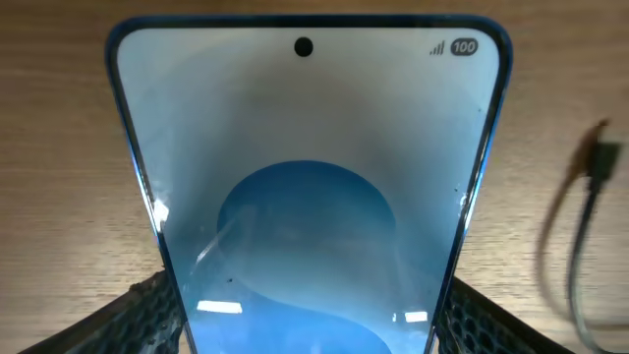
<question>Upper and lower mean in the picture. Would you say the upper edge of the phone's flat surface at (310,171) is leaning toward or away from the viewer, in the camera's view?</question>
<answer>toward</answer>
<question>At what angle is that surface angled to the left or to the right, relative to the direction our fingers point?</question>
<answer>2° left</answer>
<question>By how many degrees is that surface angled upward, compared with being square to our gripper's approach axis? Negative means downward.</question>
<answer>1</answer>
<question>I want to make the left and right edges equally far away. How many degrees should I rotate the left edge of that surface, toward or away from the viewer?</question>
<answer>turn it 3° toward the viewer</answer>
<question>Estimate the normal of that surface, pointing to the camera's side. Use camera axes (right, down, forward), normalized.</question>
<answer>x=-0.04, y=0.43, z=-0.90</answer>
